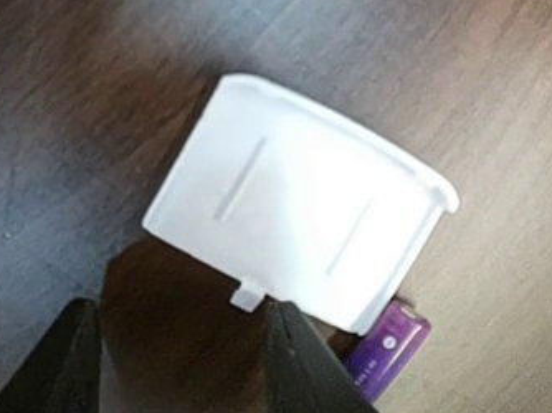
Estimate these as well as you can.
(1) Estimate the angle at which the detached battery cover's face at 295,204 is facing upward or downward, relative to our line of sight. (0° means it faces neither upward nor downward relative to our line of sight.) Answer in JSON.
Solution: {"direction": "down", "degrees": 17}
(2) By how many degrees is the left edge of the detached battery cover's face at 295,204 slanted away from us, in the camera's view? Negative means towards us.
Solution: -6
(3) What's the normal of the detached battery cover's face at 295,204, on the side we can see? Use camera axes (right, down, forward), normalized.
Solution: (0.06, 0.29, -0.95)
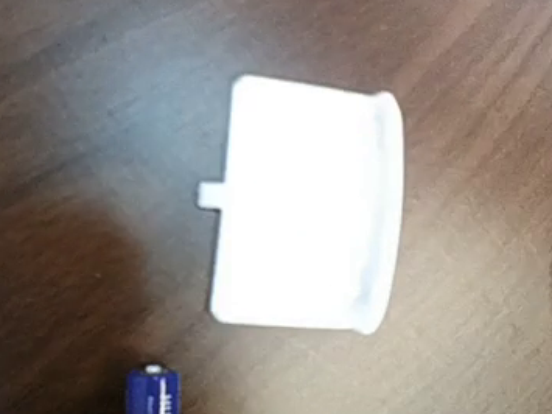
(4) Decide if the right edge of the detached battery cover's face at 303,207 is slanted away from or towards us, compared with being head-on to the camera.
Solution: Away.
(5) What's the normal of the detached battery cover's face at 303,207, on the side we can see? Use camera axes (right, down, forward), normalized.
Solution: (0.29, 0.00, -0.96)
